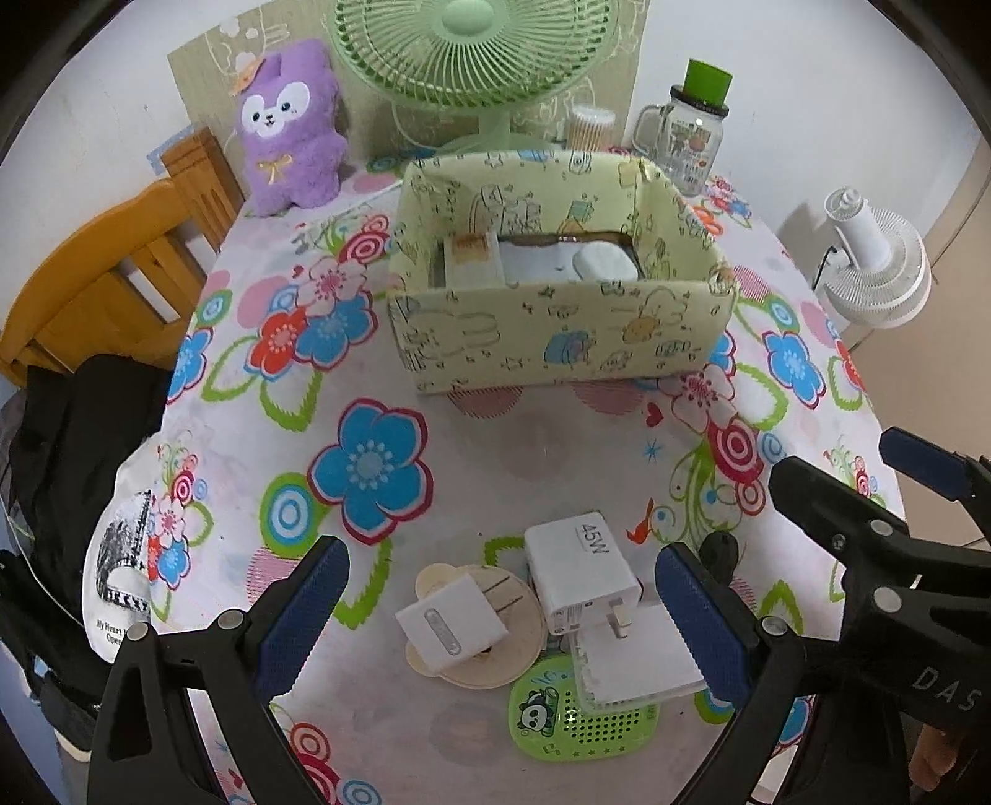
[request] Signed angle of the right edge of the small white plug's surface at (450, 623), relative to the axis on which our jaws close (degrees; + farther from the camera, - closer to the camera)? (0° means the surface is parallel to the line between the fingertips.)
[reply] -1
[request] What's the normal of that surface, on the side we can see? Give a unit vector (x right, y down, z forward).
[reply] (0.00, -0.48, -0.88)
